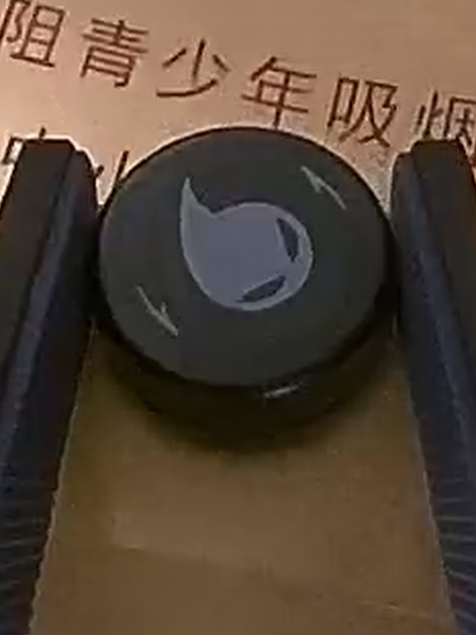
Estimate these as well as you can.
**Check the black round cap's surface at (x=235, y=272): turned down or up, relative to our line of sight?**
up

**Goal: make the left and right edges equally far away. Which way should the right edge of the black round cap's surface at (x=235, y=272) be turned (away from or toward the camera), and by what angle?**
turn it away from the camera by 2 degrees

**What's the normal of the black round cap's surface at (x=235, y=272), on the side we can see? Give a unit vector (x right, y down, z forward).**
(-0.03, -0.21, -0.98)

